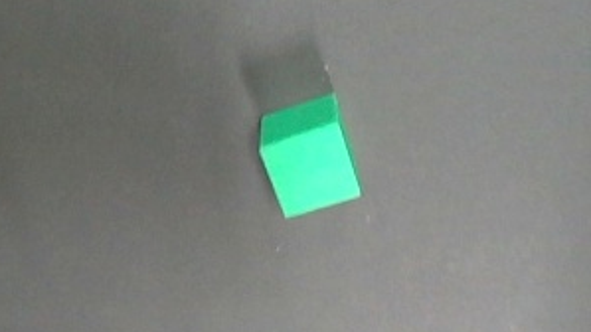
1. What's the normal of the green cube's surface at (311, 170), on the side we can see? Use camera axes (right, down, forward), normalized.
x=-0.05, y=0.36, z=-0.93
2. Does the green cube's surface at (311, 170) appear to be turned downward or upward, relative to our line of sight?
Down.
